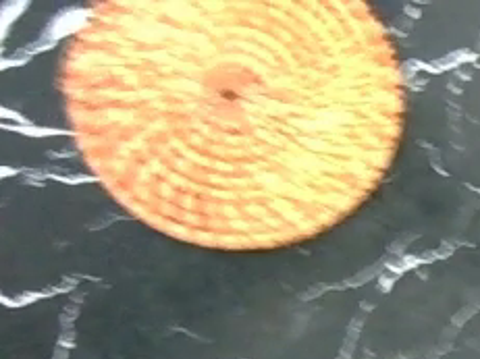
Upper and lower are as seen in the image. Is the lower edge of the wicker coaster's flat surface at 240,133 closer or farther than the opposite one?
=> Closer.
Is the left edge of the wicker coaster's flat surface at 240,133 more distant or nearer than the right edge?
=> More distant.
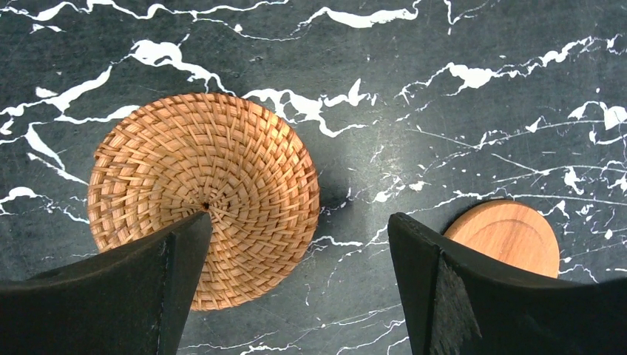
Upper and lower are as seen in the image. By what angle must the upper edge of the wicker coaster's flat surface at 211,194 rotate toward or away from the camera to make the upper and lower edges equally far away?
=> Turn it 13 degrees away from the camera.
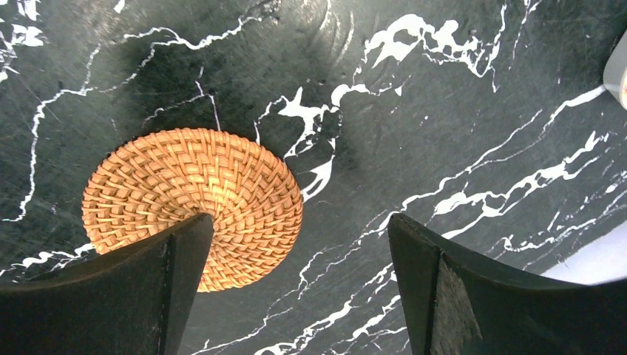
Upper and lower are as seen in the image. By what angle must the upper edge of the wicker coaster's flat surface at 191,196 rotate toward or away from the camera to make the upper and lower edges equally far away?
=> Turn it 27 degrees away from the camera.
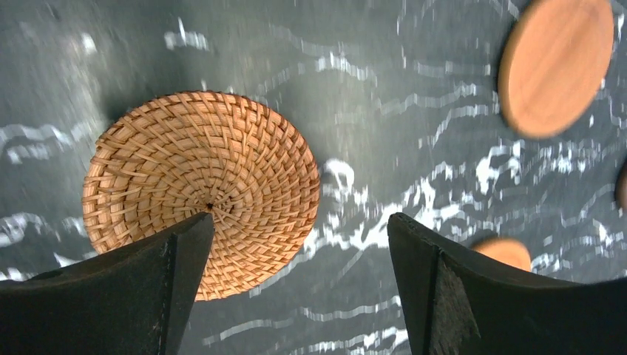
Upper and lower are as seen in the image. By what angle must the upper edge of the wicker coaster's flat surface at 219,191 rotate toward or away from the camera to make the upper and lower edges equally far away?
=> Turn it 18 degrees away from the camera.
